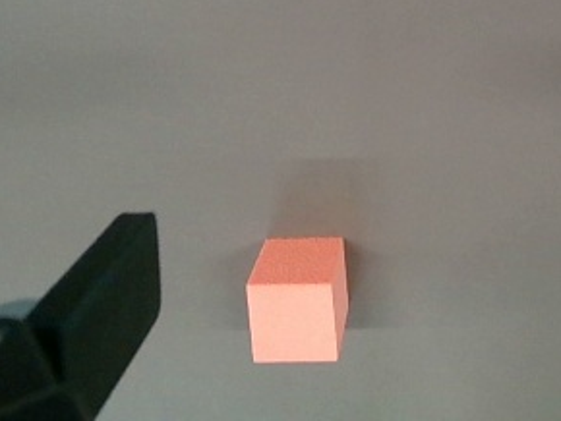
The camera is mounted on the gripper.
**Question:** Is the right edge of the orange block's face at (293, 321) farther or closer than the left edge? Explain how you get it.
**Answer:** Normal (right, down, forward): [-0.19, 0.47, -0.86]
Result: closer

